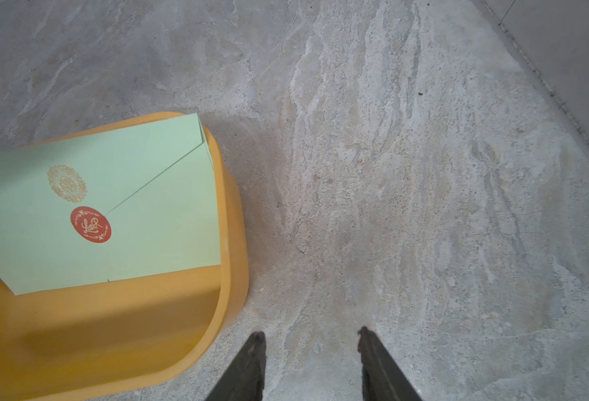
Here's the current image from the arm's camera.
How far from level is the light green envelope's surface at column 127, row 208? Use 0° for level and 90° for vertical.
44°
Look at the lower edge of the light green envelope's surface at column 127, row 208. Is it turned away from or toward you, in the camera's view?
Away
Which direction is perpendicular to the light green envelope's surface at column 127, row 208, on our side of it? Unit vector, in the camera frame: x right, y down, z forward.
x=-0.02, y=0.43, z=-0.90
